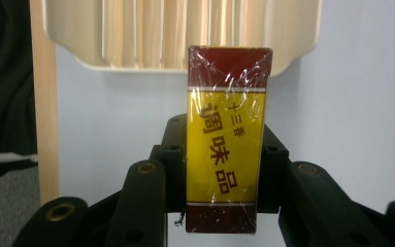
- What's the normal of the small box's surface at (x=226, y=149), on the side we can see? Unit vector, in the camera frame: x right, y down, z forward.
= (0.00, 0.14, -0.99)
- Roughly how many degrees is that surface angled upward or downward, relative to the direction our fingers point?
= 10 degrees up
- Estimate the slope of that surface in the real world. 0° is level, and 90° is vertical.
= 7 degrees
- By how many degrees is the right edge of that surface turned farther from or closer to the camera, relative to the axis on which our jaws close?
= 2 degrees closer
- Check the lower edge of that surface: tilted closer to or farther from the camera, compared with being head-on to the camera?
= Farther
